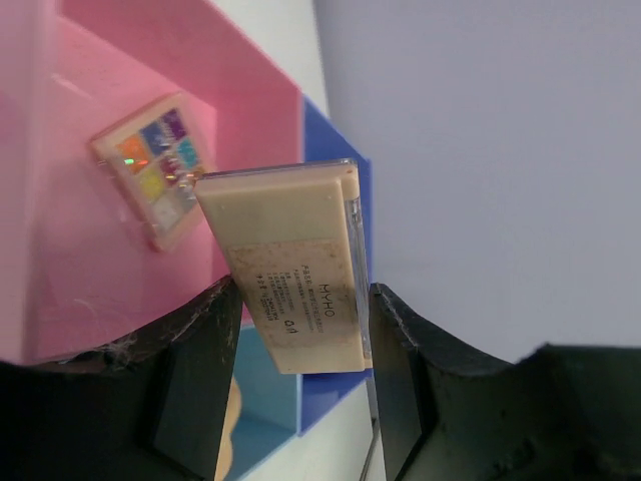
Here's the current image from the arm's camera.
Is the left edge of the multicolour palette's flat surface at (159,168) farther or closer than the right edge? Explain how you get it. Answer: Normal (right, down, forward): [0.93, 0.01, -0.37]
Result: closer
